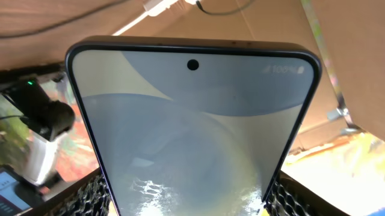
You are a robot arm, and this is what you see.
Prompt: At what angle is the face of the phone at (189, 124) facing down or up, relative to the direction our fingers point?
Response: 5 deg down

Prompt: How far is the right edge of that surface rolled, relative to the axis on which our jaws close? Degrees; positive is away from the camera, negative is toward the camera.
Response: -1

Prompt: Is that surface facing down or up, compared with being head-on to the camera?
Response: down

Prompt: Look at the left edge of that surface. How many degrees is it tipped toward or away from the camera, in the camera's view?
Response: 3 deg away

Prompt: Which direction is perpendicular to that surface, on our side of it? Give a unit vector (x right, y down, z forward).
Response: (-0.02, 0.51, -0.86)

